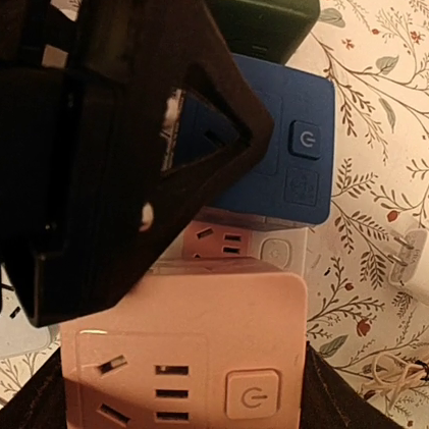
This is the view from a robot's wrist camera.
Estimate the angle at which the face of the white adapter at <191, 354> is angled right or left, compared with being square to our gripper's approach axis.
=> right by 2 deg
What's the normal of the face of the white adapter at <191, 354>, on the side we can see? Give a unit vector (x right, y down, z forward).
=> (0.12, -0.07, -0.99)
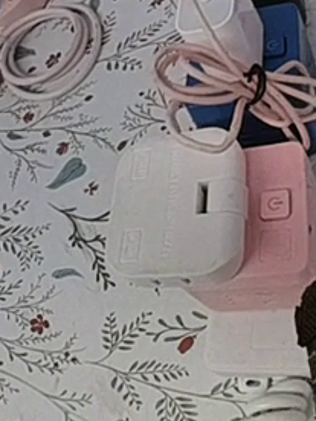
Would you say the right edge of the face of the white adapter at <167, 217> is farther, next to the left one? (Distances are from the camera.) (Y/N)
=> N
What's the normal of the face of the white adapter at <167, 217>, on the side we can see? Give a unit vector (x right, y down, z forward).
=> (-0.39, -0.39, -0.84)
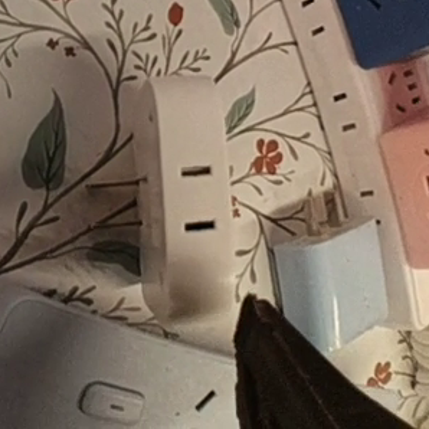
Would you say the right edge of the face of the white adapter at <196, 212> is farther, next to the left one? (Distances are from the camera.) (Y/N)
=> Y
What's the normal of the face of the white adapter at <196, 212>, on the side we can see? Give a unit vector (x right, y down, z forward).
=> (0.31, 0.02, -0.95)
